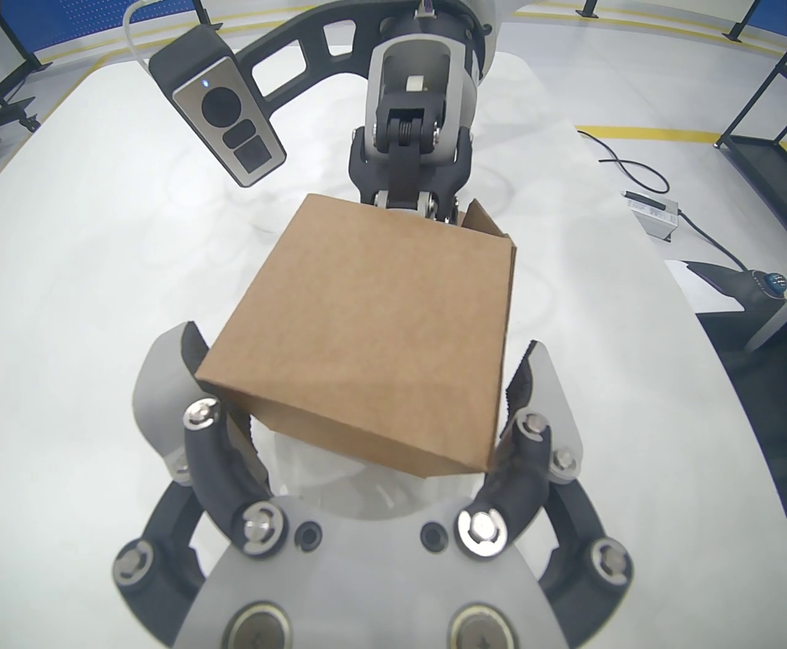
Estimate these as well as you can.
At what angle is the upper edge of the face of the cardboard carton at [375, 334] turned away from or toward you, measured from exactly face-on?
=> away by 29°
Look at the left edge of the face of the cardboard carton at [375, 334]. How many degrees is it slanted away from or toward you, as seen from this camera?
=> toward by 1°
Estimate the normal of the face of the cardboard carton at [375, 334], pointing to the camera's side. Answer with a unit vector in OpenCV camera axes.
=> [0.08, -0.51, -0.86]
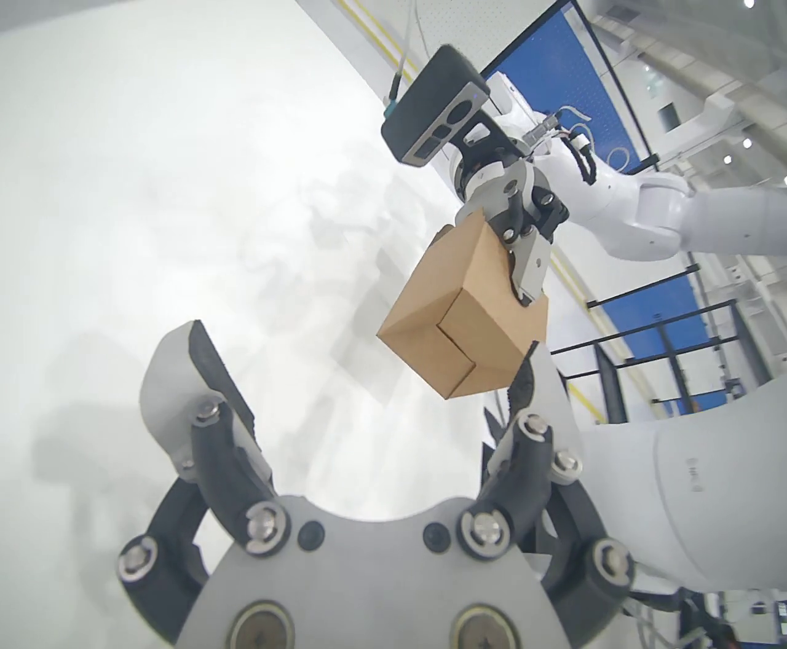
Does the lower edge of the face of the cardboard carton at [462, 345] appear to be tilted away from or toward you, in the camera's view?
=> away
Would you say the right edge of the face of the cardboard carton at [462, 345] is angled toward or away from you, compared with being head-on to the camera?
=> toward
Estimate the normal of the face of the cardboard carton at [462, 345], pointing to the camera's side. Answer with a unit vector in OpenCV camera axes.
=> [-0.39, 0.58, -0.71]
